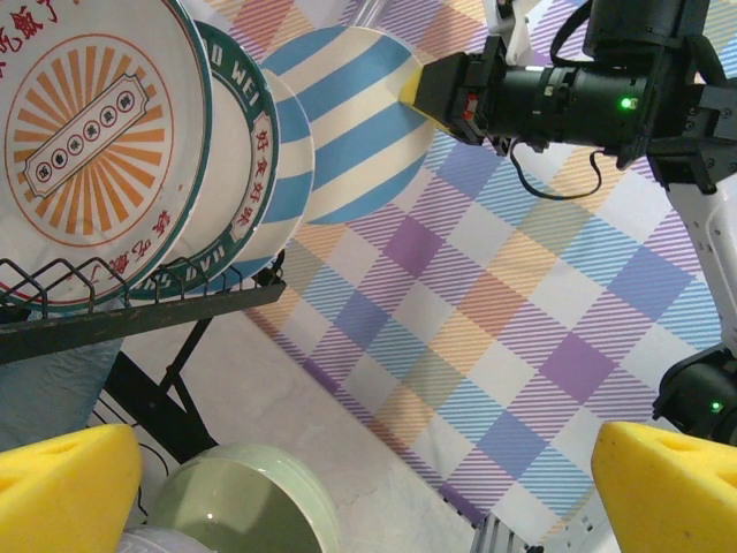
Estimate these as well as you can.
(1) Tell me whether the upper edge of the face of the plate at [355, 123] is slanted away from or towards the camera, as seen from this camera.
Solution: Away.
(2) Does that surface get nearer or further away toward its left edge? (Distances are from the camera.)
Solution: Further away.
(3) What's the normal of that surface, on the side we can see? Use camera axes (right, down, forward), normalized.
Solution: (-0.18, -0.13, -0.98)
